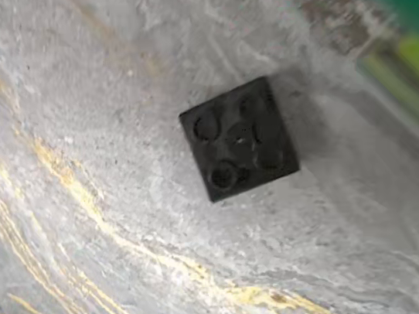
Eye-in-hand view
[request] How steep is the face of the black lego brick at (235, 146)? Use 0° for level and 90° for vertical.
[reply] 5 degrees
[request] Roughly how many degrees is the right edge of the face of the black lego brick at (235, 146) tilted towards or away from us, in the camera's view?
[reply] towards by 6 degrees
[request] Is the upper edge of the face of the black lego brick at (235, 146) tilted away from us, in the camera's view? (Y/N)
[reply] N
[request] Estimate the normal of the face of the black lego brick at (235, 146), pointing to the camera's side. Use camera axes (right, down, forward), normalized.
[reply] (-0.15, 0.18, -0.97)
